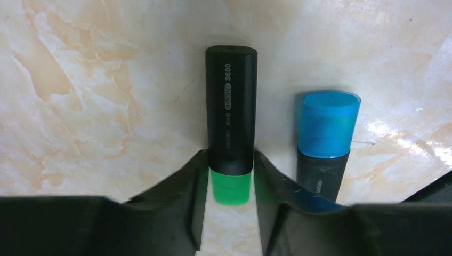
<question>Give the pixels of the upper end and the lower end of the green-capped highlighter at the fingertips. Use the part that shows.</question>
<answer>[227, 45] and [232, 205]</answer>
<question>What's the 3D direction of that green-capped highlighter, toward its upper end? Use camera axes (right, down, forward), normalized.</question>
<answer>(-0.04, -0.85, -0.52)</answer>
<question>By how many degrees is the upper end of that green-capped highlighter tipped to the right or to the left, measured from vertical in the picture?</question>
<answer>2 deg to the left.</answer>
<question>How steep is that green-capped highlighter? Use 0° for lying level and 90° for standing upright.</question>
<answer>6 deg.</answer>
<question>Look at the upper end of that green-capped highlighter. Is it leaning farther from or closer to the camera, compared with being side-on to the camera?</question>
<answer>Closer to the camera.</answer>
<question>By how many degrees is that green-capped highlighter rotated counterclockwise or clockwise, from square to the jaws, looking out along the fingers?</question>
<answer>2 deg counterclockwise.</answer>
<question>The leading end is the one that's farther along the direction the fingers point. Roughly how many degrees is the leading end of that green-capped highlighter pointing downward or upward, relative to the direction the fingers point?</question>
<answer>72 deg upward.</answer>
